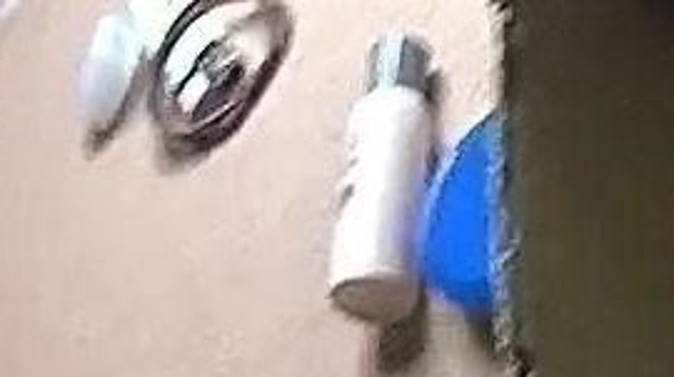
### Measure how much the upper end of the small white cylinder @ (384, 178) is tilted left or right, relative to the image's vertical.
8° right

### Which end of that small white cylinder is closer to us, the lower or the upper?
the lower end

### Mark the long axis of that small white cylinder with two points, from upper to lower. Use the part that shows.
(406, 34) and (367, 322)

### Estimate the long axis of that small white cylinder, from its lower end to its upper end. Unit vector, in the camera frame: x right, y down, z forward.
(0.13, -0.79, 0.60)

